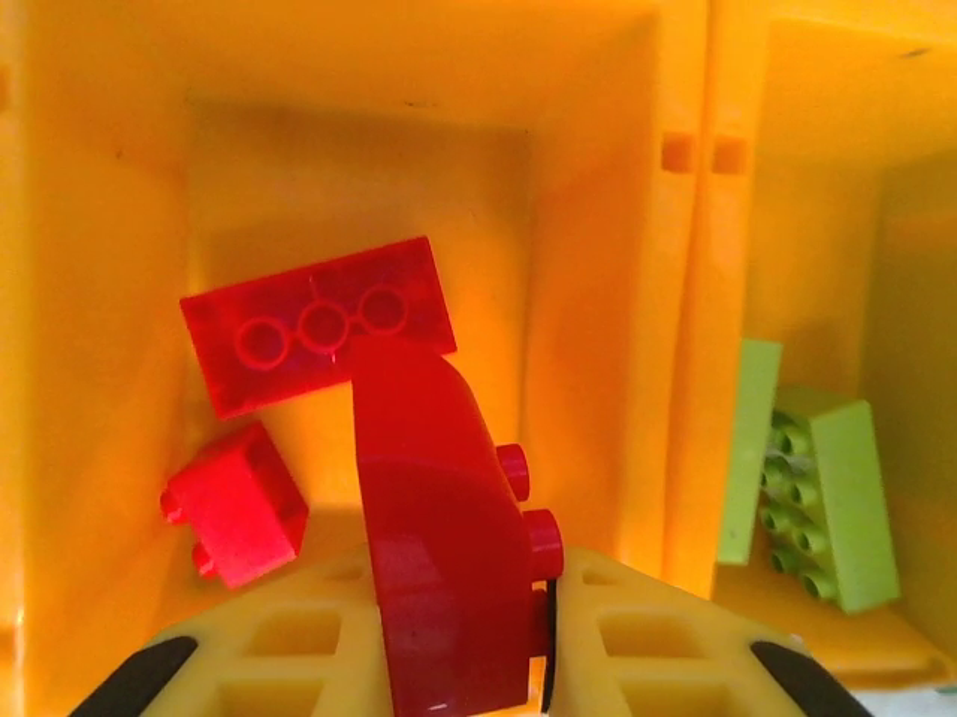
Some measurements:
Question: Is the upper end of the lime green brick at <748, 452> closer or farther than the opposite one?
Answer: closer

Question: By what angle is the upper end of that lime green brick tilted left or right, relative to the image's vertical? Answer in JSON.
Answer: {"direction": "right", "degrees": 8}

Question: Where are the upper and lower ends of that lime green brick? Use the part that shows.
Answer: <763, 341> and <731, 565>

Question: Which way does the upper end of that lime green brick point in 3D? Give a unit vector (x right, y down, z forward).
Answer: [0.10, -0.99, -0.07]

